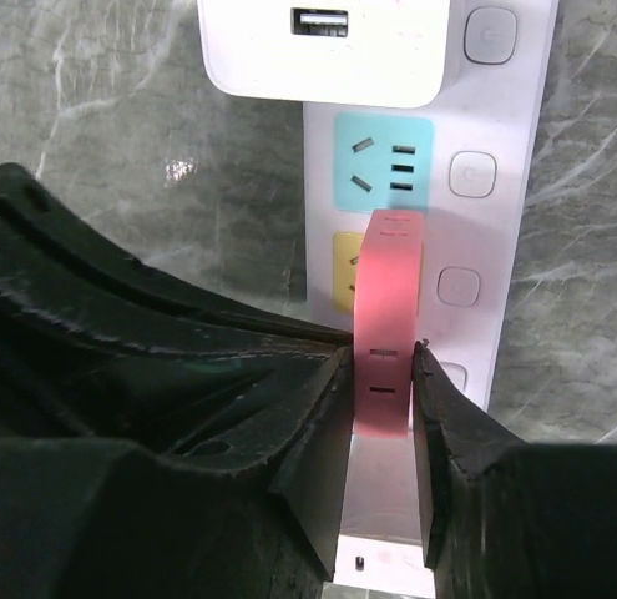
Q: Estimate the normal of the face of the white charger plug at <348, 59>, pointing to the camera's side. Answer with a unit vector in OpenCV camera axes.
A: [-0.29, 0.42, -0.86]
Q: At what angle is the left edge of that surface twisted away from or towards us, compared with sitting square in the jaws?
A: away from us by 7 deg
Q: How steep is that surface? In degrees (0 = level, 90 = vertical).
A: 2 deg
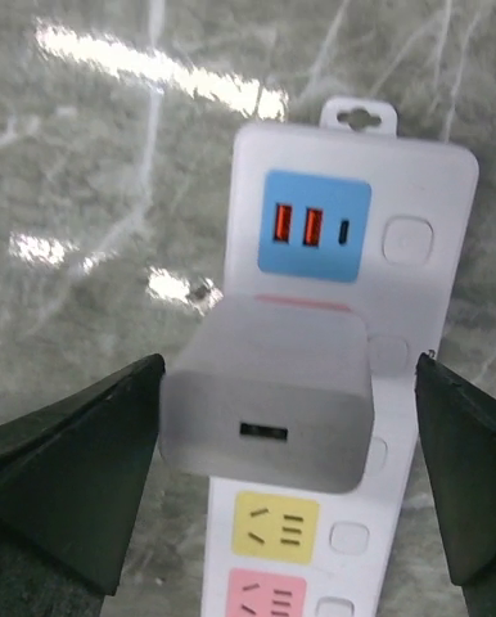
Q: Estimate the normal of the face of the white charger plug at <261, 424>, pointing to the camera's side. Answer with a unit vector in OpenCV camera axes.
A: [-0.17, 0.28, -0.94]
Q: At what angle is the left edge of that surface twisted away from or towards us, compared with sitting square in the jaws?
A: away from us by 3 deg
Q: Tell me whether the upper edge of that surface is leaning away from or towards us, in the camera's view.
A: towards us
